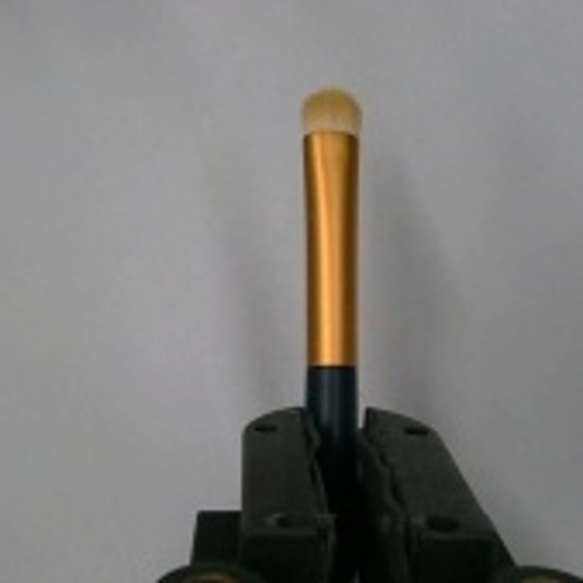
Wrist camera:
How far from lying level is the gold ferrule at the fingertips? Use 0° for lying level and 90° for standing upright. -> 8 degrees
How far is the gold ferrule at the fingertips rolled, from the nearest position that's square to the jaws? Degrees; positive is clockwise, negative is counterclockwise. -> -1
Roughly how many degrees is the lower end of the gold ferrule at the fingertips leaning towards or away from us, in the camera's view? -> 20 degrees towards
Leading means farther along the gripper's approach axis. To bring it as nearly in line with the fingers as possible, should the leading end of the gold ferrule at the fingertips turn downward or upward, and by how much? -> Turn it 65 degrees down
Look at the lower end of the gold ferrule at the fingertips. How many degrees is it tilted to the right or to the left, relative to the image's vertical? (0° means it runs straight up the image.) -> 1 degree right
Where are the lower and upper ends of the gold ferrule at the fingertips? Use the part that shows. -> 333,364 and 328,132
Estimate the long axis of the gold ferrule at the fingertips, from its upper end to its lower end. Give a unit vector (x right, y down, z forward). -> [0.02, 0.96, -0.30]
